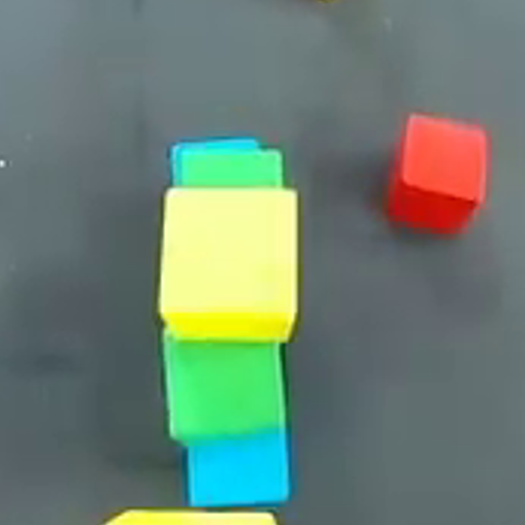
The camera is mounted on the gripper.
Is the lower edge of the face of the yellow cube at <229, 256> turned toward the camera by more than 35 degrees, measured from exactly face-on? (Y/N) N
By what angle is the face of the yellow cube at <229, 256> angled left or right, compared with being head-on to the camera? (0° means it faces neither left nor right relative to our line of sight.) Left by 4 degrees.
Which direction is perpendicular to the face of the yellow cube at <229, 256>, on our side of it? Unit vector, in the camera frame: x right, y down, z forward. [-0.01, -0.32, -0.95]
